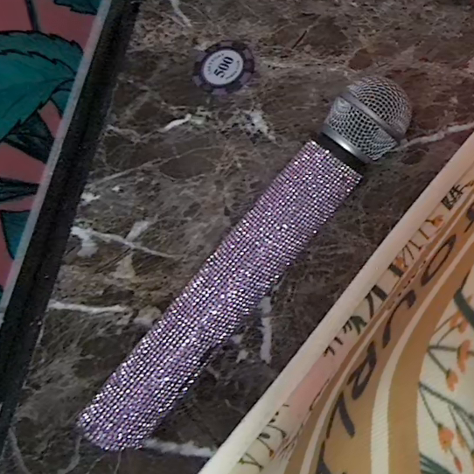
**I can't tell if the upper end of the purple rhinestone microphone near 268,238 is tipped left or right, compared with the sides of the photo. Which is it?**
right

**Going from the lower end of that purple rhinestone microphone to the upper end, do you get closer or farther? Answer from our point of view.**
closer

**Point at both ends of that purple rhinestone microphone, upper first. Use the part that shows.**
396,86 and 95,445

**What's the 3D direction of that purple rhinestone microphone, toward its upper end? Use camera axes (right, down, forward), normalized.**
[0.59, -0.79, -0.17]

